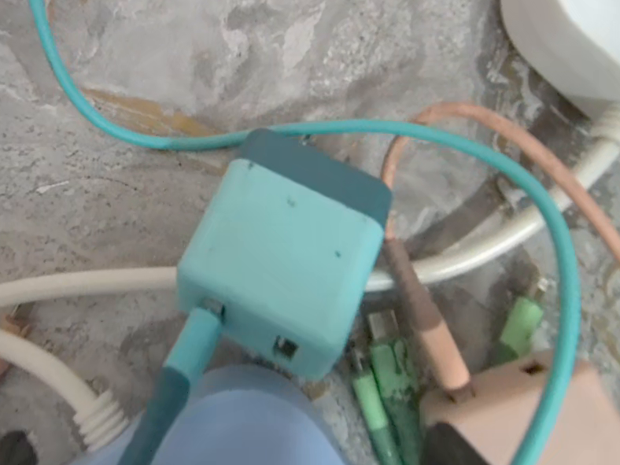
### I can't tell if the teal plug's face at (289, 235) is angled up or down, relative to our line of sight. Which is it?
up

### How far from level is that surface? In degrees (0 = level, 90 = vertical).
19 degrees

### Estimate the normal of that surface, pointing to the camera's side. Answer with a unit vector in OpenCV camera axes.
(0.11, -0.32, -0.94)

